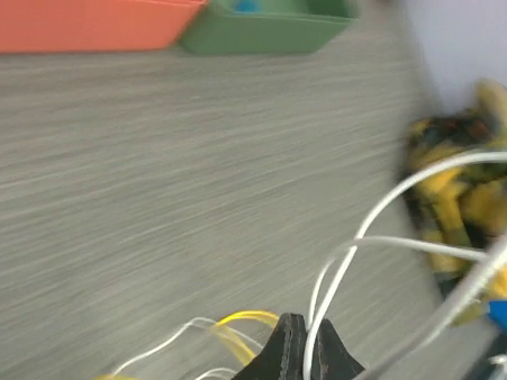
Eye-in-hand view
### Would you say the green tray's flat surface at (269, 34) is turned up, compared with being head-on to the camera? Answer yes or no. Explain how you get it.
Normal (right, down, forward): x=0.38, y=0.92, z=-0.10
Result: no

